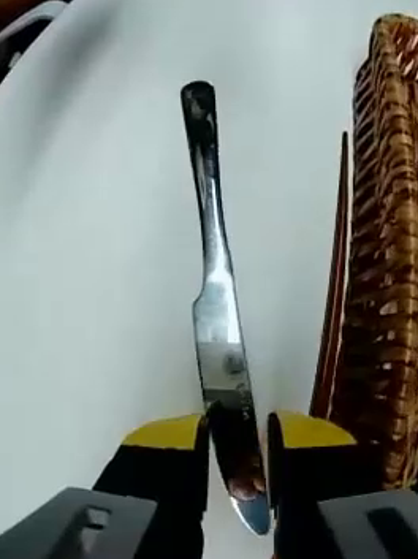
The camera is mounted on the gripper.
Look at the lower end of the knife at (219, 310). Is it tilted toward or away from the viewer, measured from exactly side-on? toward the viewer
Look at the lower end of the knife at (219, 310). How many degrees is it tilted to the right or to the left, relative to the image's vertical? to the right by 7°
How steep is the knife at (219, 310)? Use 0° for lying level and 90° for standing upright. 1°
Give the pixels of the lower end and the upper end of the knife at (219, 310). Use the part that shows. (248, 536) and (196, 81)
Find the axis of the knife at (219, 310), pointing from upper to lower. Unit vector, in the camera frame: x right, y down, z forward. x=0.10, y=0.96, z=-0.25
